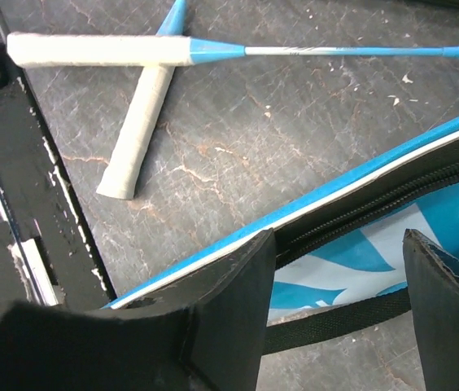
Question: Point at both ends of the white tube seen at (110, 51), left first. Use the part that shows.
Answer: (6, 50) and (192, 50)

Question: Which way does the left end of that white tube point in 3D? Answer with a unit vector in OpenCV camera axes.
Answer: [-0.96, 0.01, 0.29]

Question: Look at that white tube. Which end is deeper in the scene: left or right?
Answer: left

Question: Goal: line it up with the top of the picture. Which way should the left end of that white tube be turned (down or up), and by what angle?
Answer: 0 deg

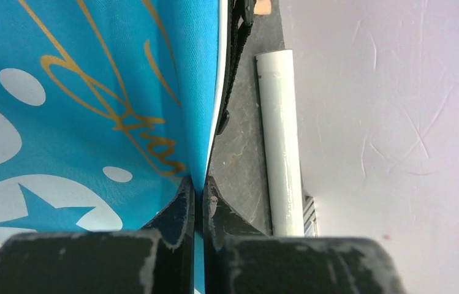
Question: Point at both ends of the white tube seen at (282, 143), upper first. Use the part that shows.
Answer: (273, 51) and (290, 236)

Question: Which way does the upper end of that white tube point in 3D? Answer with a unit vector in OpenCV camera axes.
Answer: [-0.13, -0.96, -0.25]

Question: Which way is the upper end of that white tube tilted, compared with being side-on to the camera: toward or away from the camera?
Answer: toward

